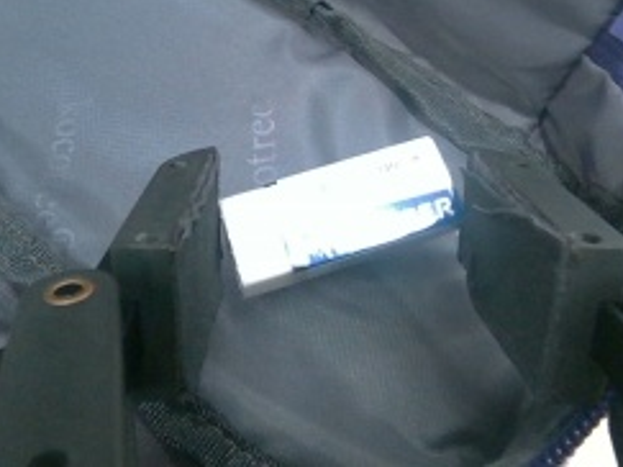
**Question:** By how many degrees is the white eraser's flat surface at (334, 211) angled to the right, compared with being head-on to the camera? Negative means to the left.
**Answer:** 4

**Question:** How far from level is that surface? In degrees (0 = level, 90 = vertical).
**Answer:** 2°

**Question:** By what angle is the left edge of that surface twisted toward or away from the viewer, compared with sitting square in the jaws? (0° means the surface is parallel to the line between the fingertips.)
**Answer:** 0°

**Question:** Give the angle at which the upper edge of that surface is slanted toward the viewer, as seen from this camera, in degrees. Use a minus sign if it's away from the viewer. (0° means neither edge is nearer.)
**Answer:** -20

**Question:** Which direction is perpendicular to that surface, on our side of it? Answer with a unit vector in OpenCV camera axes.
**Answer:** (0.03, -0.31, -0.95)

